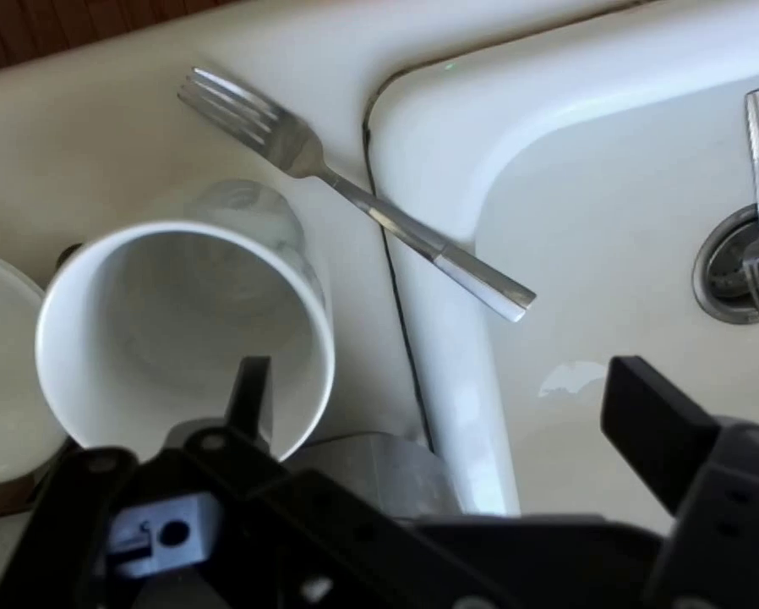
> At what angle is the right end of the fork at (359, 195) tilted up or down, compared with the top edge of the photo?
Down by 35 deg
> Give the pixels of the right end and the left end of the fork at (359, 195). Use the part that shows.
(525, 311) and (187, 75)
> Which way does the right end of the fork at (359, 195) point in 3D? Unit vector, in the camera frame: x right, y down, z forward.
[0.82, 0.57, 0.12]
